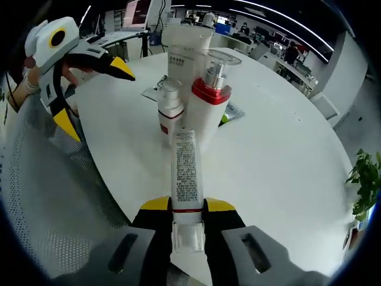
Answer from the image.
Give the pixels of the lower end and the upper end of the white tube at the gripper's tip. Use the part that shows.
(189, 251) and (185, 129)
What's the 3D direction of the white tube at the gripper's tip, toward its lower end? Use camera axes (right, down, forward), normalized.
(0.04, 0.89, -0.46)
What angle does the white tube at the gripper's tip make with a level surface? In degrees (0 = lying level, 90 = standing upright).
6 deg
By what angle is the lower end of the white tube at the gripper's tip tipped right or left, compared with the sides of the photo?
2 deg right
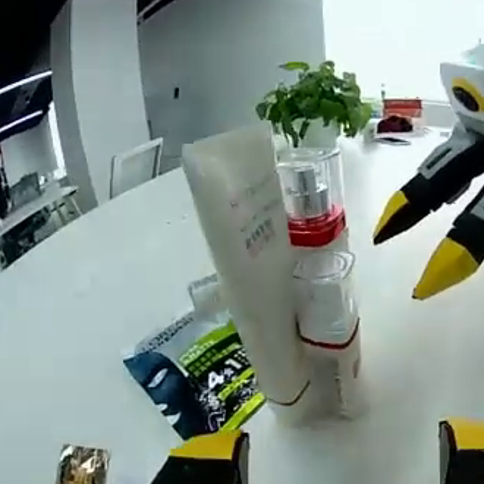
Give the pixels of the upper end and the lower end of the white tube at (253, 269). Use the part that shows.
(227, 131) and (291, 405)
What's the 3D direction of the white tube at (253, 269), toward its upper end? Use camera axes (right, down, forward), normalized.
(-0.21, -0.90, -0.37)
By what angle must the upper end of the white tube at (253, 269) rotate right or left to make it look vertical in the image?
turn it 13 deg right
